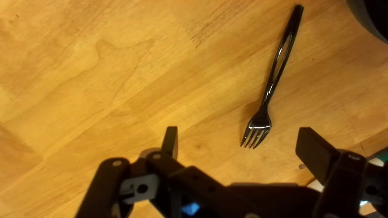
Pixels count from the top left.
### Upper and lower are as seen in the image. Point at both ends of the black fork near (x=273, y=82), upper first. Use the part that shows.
(x=299, y=4) and (x=250, y=149)

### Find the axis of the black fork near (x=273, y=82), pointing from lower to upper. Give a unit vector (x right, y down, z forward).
x=0.19, y=-0.91, z=-0.36

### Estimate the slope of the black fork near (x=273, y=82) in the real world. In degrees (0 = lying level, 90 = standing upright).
5 degrees

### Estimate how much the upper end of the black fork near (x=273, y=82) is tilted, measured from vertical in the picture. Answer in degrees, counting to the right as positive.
18

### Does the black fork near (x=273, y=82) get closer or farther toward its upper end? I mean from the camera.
closer

